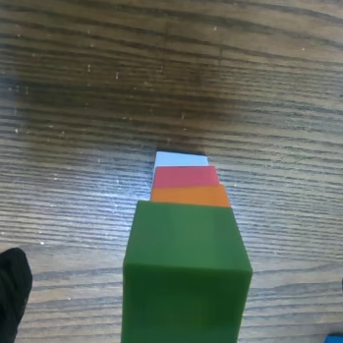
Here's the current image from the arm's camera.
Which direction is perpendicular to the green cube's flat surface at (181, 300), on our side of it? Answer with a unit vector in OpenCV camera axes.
x=-0.04, y=0.33, z=-0.94
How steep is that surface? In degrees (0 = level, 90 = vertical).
2°
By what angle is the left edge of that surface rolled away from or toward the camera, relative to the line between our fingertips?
5° toward
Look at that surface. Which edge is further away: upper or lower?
lower
